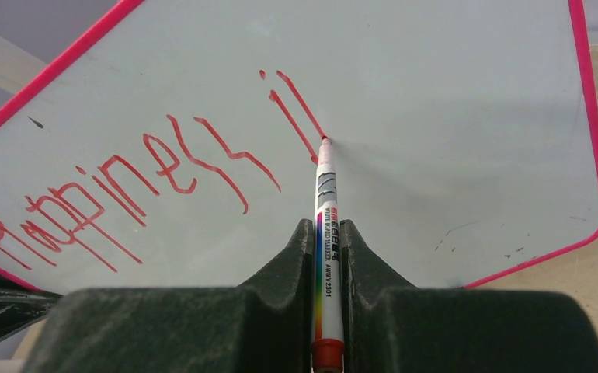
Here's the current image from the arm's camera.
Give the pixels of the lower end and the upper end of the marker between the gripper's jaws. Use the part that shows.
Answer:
(329, 372) and (325, 137)
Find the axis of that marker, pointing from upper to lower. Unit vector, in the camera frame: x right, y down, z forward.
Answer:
(-0.06, 0.55, -0.84)
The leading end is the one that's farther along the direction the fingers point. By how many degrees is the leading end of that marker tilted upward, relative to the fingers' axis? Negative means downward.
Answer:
-13
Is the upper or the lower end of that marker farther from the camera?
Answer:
the upper end
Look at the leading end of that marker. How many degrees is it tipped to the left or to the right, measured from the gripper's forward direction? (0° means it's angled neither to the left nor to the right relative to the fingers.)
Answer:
to the left by 1°
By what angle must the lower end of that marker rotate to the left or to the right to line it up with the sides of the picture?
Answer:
turn it to the left by 1°
